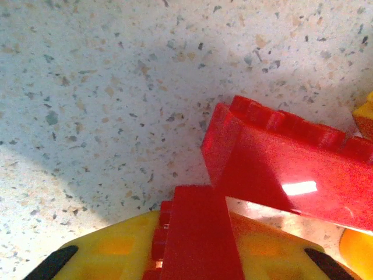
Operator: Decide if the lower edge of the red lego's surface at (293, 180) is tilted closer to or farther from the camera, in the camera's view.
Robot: Farther
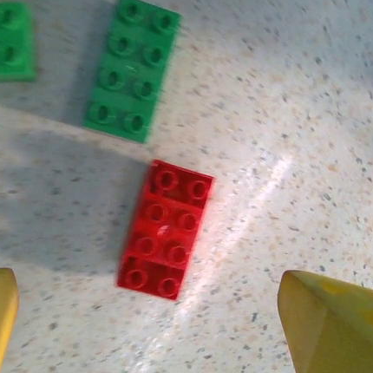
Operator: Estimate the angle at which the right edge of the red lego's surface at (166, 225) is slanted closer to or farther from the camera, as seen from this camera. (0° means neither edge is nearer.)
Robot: Farther by 10°
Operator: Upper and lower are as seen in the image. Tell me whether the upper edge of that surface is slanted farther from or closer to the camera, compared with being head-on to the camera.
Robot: Closer
